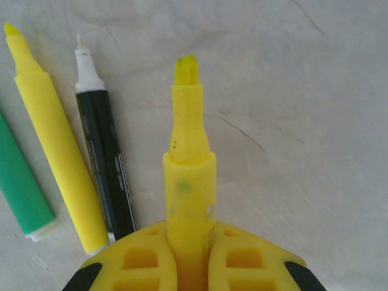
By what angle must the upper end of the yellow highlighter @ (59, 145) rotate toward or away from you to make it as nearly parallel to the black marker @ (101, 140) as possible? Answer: Turn it toward me by 4 degrees
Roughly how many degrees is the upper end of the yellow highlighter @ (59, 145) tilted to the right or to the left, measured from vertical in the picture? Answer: Left by 23 degrees
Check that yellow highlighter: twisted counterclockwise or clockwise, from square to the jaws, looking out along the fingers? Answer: CCW
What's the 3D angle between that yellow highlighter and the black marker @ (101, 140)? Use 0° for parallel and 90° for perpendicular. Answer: 9 degrees
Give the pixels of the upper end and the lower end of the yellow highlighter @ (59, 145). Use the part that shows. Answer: (7, 23) and (103, 249)
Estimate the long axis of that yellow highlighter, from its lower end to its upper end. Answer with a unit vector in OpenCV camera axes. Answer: [-0.34, -0.93, -0.09]
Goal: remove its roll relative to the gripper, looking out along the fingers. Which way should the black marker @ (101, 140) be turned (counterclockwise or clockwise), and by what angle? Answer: Turn it CW by 11 degrees
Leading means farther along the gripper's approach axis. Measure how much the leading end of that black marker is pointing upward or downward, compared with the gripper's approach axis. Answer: Up by 69 degrees
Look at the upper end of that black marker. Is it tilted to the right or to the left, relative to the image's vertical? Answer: Left
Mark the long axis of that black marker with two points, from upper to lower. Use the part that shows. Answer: (78, 34) and (124, 237)
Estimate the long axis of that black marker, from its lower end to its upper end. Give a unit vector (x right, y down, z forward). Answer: [-0.19, -0.98, -0.08]
